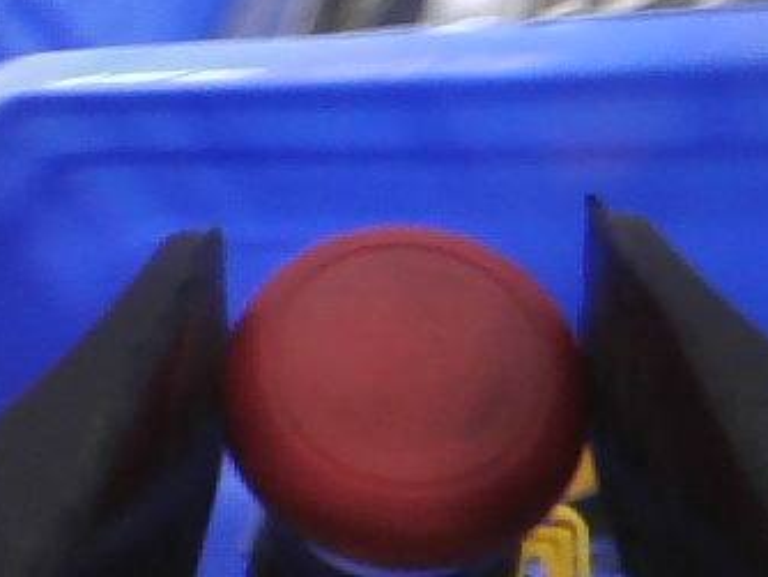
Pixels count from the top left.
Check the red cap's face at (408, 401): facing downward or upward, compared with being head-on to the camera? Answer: Up
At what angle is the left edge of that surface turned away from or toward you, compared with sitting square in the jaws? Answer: Toward by 6 degrees
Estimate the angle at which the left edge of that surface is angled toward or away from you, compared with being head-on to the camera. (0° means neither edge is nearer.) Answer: Toward by 5 degrees
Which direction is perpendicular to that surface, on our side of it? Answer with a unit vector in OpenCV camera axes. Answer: x=0.07, y=-0.35, z=-0.93
